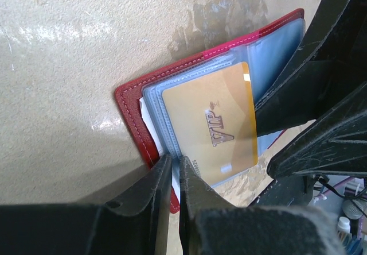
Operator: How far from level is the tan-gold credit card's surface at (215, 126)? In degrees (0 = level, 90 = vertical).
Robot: 30°
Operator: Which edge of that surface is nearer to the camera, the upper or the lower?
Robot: The upper edge
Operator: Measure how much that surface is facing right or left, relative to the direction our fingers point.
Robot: 16° right
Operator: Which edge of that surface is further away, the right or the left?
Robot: The right edge
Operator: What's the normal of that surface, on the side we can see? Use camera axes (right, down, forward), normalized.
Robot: [0.25, 0.45, -0.86]
